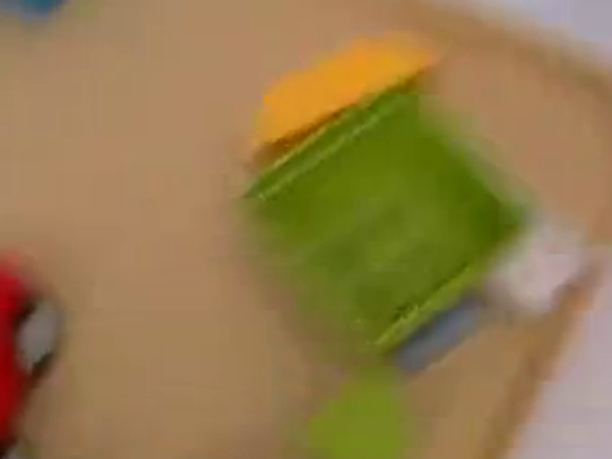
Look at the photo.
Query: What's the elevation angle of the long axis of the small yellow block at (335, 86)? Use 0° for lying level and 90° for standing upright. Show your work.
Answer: Ends: right (430, 36); left (244, 134)
Axis, left to right (right, down, forward): x=0.88, y=-0.46, z=0.16
Up: x=-0.07, y=-0.50, z=-0.87
Result: 1 deg
